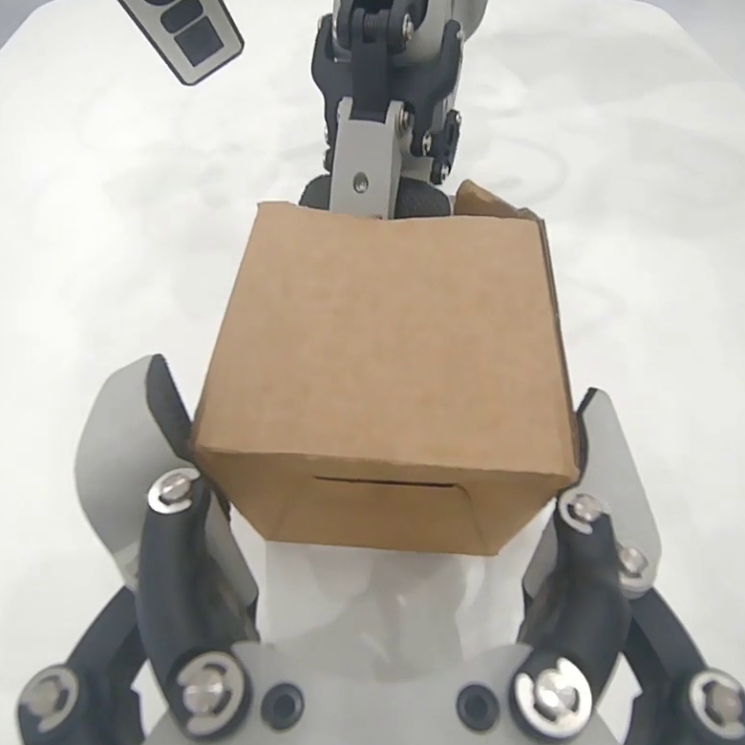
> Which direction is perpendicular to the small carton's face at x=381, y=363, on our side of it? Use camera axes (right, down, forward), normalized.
(-0.02, -0.57, -0.82)
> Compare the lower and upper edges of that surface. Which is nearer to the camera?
the lower edge
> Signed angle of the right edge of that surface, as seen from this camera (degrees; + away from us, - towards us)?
0
